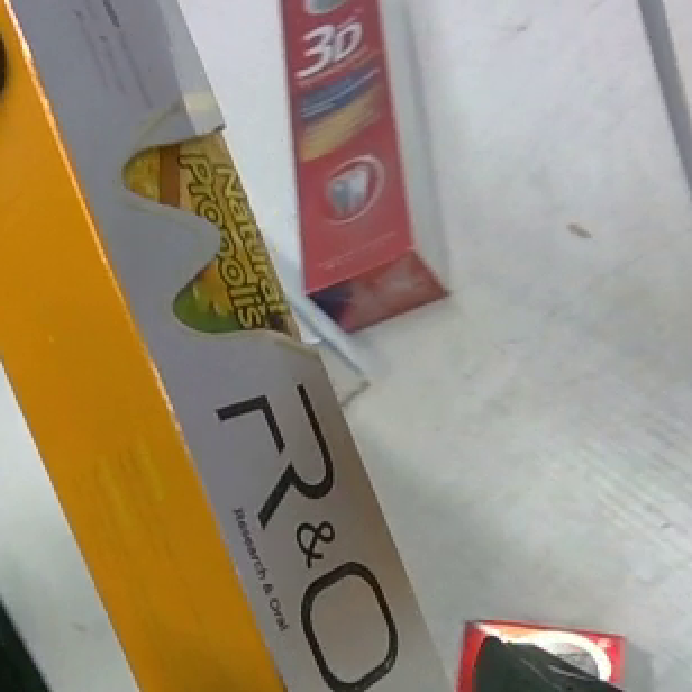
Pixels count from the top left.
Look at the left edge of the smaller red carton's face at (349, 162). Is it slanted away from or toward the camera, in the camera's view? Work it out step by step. Normal (right, down, forward): (-0.48, -0.43, -0.77)
Result: away
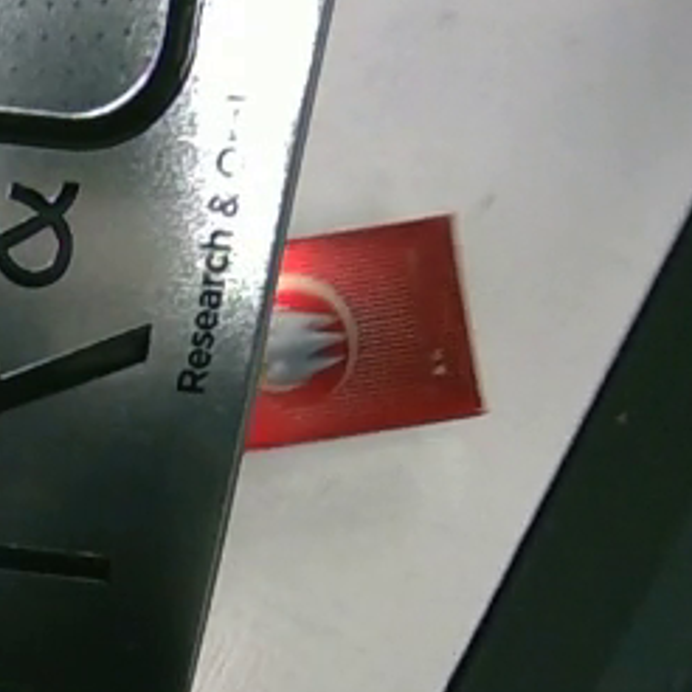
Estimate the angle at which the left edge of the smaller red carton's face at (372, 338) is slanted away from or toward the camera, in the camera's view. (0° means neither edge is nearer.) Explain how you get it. Normal (right, down, forward): (0.32, -0.17, -0.93)
Result: 20° toward
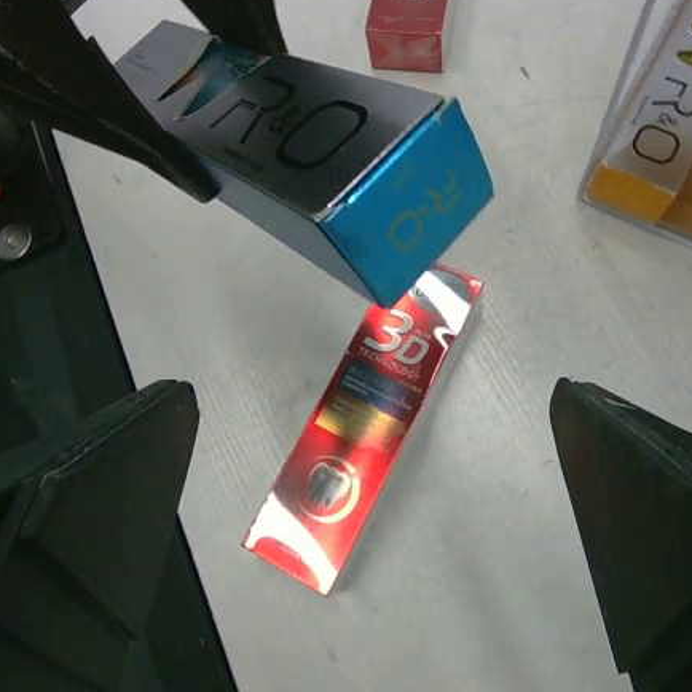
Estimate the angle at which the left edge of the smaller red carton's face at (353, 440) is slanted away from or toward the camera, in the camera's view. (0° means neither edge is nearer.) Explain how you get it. Normal (right, down, forward): (-0.18, -0.28, -0.94)
Result: 10° away
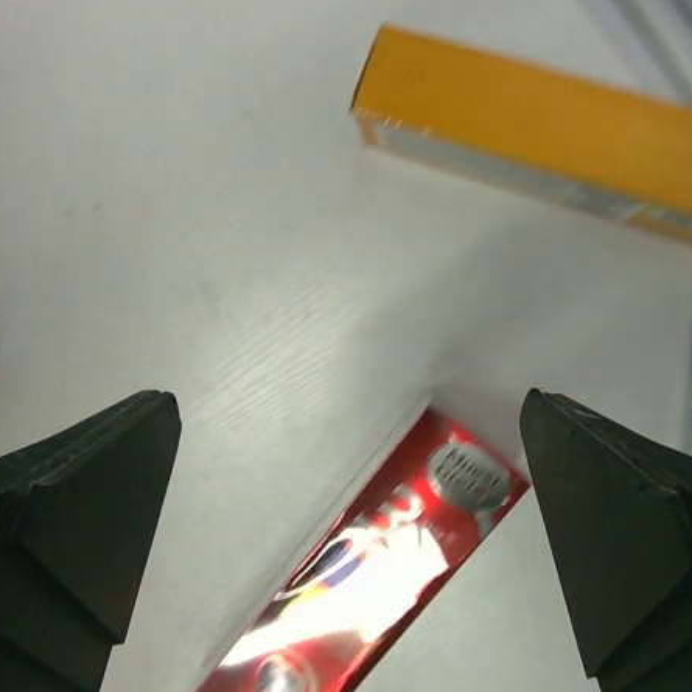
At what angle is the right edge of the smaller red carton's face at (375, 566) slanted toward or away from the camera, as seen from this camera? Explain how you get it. Normal (right, down, forward): (-0.13, 0.07, -0.99)
Result: 5° toward
